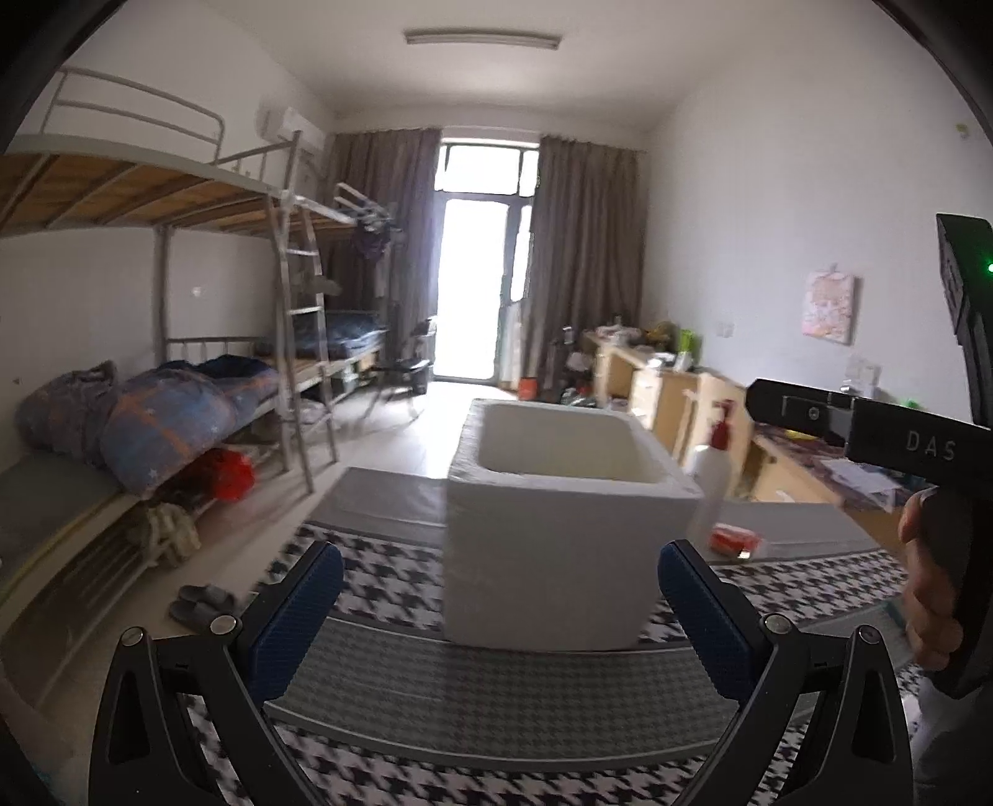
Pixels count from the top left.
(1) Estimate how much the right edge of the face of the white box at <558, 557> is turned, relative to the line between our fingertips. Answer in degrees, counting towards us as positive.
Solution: 2
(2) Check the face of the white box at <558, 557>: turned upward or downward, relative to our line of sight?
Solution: Down
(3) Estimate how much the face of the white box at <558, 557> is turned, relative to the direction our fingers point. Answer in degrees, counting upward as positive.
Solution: -6
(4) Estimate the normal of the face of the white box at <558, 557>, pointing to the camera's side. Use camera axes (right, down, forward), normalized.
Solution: x=-0.02, y=0.30, z=-0.95
